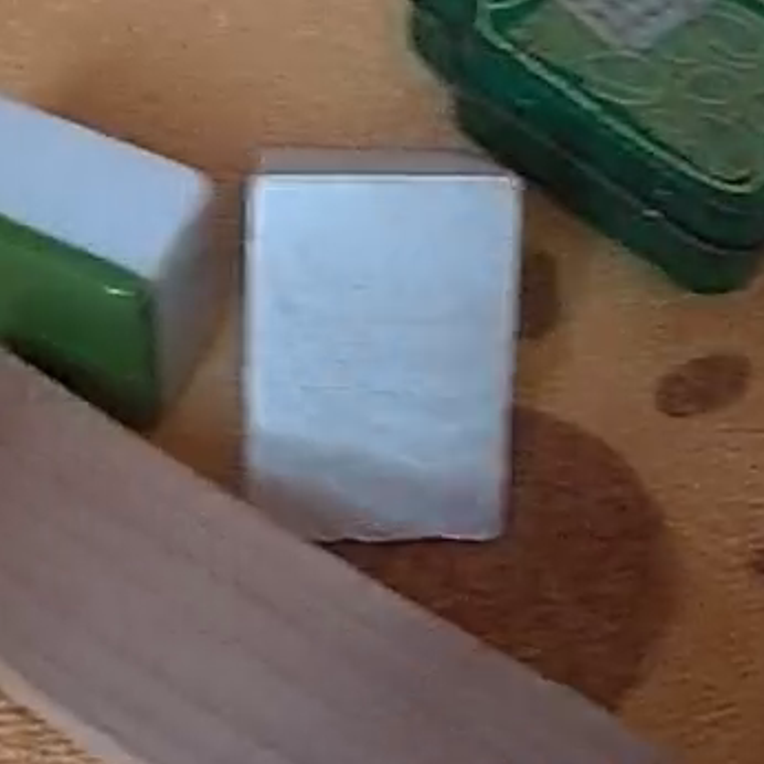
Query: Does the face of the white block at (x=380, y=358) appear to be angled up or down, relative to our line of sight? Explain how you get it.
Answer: Normal (right, down, forward): (0.09, 0.23, -0.97)
Result: Down.
